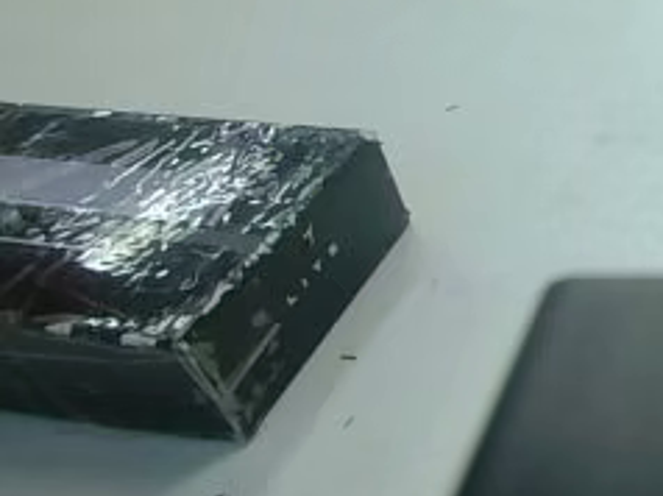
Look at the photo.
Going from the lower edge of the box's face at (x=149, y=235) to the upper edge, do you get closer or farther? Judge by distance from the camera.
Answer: Farther
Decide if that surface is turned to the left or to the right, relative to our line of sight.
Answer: Left
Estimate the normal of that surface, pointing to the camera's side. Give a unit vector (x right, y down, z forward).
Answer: [-0.37, -0.72, -0.59]
